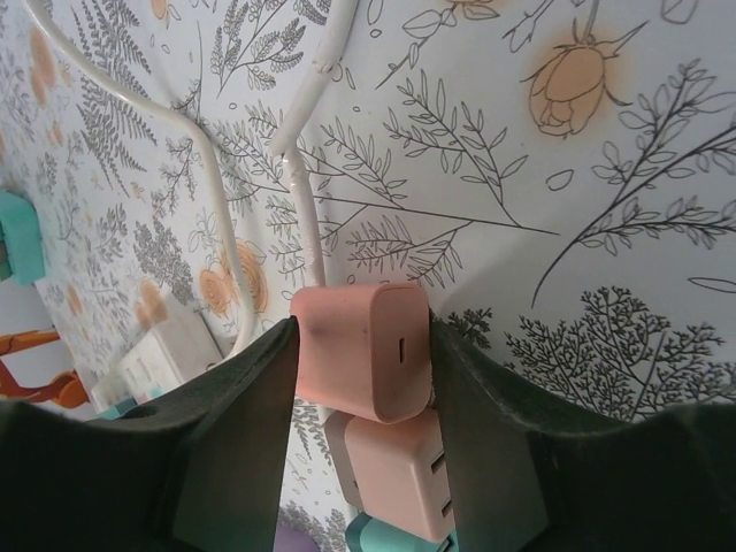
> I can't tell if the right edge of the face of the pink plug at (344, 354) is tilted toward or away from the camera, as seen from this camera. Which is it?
Toward.
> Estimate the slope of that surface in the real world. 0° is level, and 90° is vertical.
13°.
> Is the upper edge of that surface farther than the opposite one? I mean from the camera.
No.
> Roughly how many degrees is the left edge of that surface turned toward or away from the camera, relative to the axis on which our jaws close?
45° away.
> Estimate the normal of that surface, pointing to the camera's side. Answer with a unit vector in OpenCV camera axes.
(-0.71, 0.11, -0.69)
